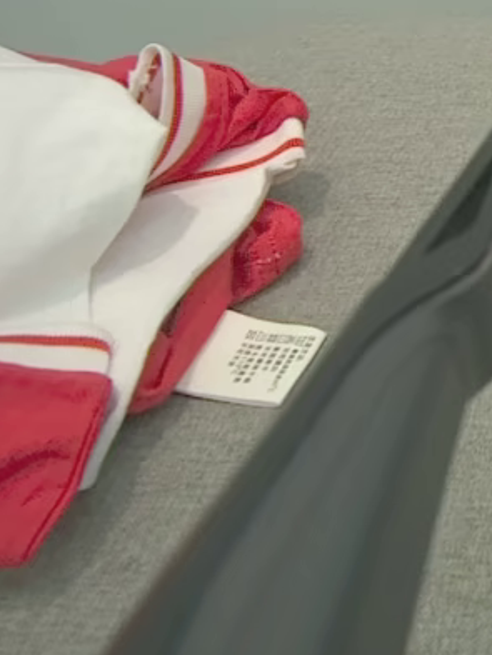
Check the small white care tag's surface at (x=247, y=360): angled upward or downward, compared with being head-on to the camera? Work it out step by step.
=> Normal (right, down, forward): (-0.28, -0.62, -0.73)
Result: upward
